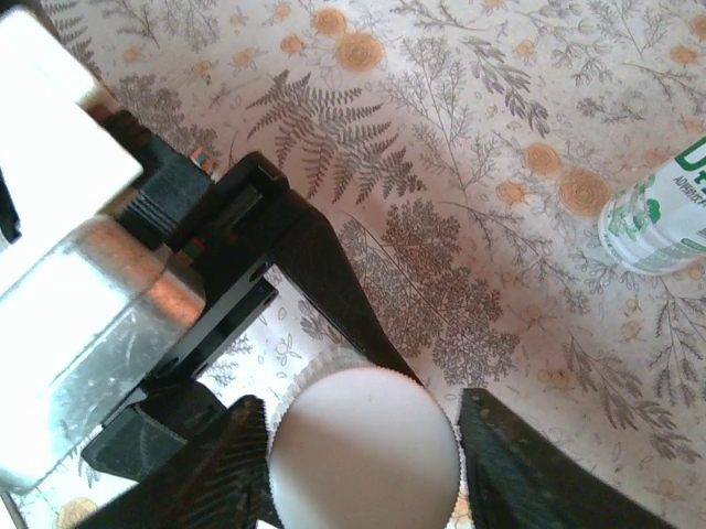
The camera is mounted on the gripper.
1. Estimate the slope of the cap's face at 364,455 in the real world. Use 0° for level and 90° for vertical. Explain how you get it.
Normal (right, down, forward): x=0.06, y=-0.21, z=-0.98
Up: x=-0.01, y=-0.28, z=-0.96
Result: 6 degrees.
